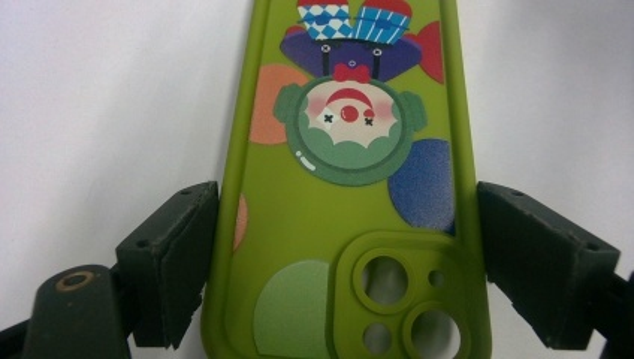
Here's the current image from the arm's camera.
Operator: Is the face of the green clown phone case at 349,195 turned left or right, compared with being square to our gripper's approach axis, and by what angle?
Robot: 1 deg right.
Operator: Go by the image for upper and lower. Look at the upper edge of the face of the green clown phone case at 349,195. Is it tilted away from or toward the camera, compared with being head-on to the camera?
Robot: Away from the camera.
